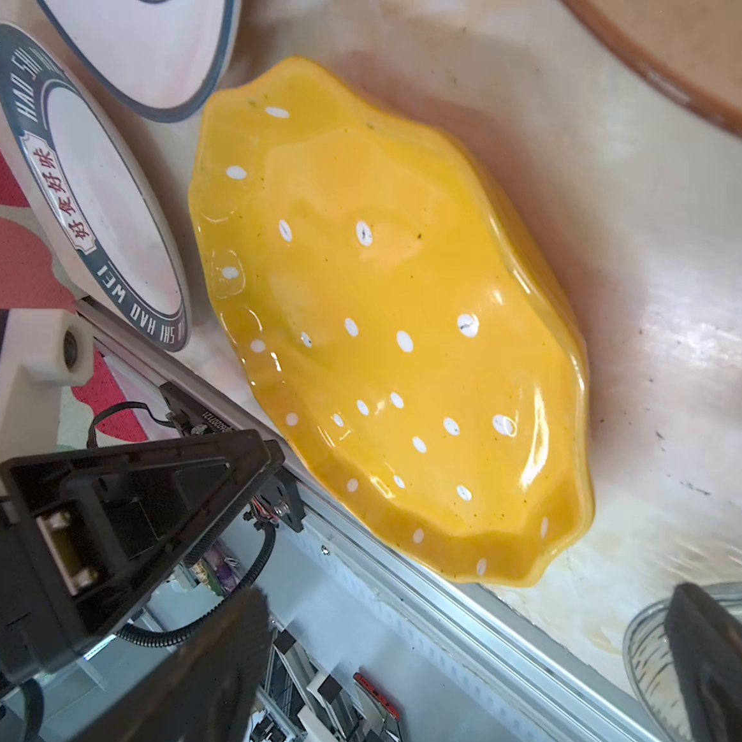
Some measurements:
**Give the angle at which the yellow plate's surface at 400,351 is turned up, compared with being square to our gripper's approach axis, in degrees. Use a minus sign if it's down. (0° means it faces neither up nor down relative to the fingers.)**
-9

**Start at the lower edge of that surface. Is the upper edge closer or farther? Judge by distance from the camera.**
closer

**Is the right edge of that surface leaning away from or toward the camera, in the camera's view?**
toward

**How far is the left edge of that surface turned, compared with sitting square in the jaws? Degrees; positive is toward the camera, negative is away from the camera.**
-34

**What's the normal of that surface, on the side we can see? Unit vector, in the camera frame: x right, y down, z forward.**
[-0.69, 0.49, -0.54]

